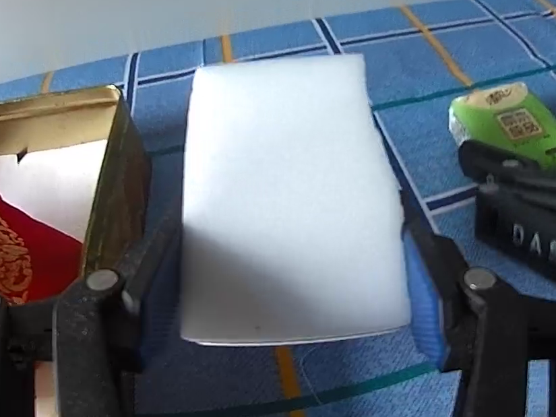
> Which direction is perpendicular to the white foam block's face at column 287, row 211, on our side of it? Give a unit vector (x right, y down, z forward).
(-0.06, -0.29, -0.96)
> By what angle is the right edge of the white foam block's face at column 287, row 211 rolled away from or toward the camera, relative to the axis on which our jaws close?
toward by 2°
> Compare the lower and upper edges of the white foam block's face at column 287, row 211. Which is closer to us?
lower
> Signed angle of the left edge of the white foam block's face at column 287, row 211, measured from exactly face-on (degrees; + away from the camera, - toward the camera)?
2
